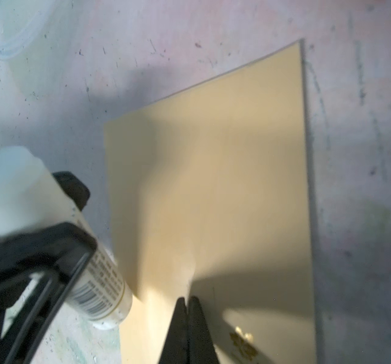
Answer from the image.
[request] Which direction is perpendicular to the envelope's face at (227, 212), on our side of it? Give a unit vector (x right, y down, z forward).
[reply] x=-0.54, y=0.02, z=-0.84
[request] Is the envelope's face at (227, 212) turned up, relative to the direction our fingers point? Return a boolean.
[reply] true
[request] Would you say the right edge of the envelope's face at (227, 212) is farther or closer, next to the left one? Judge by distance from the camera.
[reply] closer
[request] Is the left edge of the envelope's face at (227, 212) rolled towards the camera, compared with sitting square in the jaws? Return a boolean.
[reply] false
